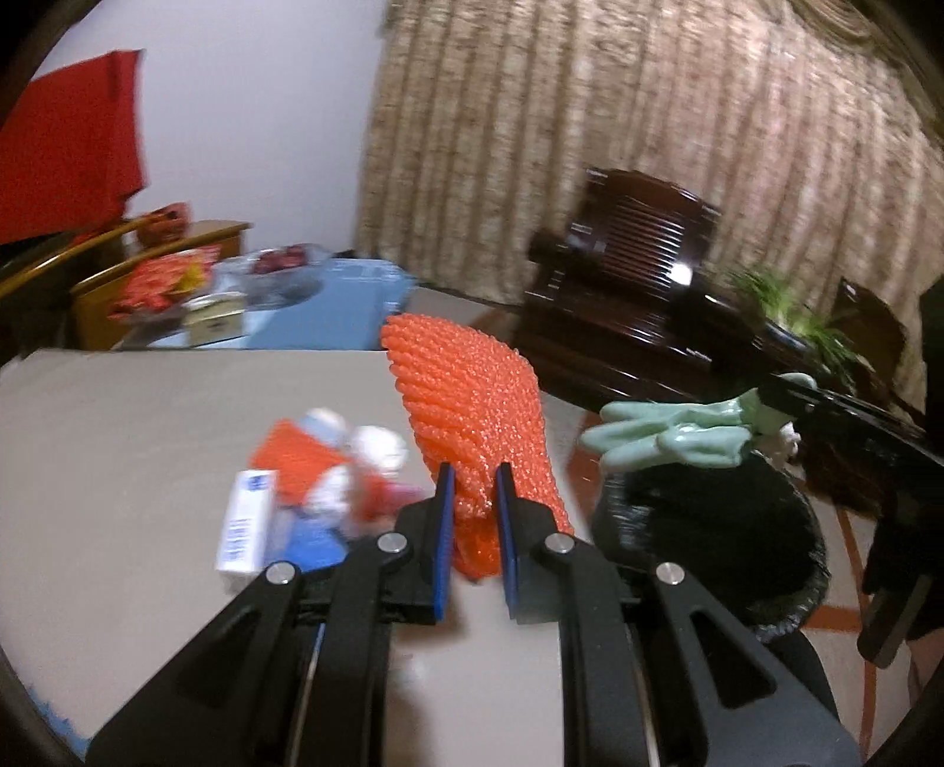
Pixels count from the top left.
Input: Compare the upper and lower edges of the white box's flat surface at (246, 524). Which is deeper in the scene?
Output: the upper edge
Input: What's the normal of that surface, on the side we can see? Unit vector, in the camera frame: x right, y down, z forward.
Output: [0.15, -0.83, -0.54]
